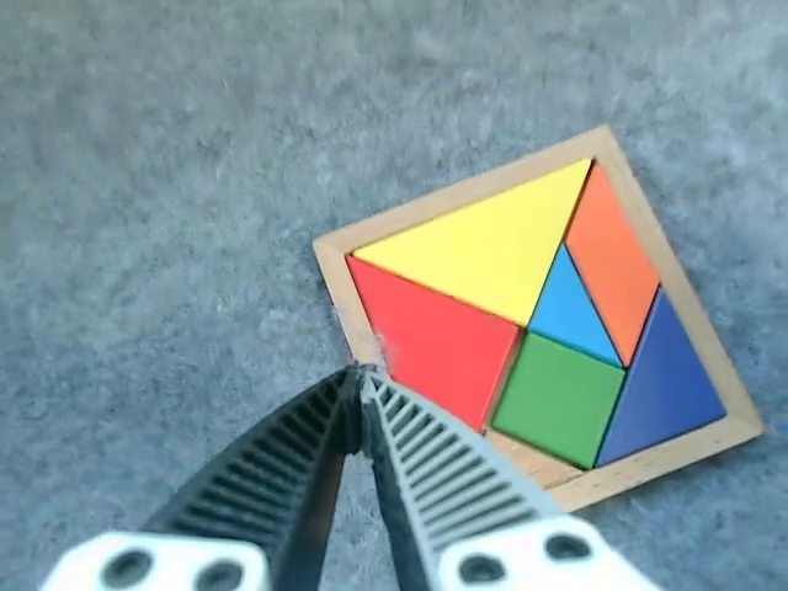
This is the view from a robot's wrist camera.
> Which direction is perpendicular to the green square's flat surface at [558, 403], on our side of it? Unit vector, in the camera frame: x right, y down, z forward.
(-0.06, -0.21, -0.98)
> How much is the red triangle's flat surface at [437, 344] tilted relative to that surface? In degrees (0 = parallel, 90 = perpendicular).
1 deg
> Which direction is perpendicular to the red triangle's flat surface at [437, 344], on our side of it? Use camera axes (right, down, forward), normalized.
(-0.06, -0.22, -0.97)
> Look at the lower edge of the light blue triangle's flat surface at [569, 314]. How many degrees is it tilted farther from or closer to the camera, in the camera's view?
11 deg closer
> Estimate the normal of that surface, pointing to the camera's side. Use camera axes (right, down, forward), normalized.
(-0.06, -0.22, -0.97)
